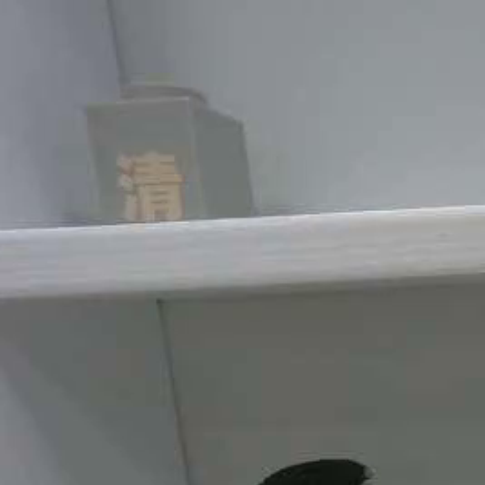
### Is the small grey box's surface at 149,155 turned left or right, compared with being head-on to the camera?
left

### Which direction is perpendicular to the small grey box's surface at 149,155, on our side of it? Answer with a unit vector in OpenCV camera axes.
(-0.41, -0.07, -0.91)

